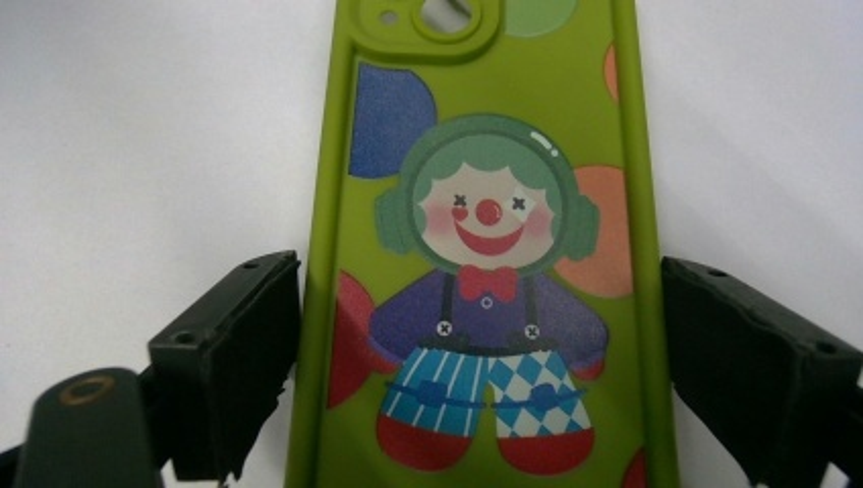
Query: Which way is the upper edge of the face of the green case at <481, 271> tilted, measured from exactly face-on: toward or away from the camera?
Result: Away.
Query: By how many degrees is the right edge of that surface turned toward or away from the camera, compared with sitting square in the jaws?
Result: 1 degree toward.
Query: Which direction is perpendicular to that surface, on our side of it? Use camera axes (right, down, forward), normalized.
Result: (0.00, -0.24, -0.97)
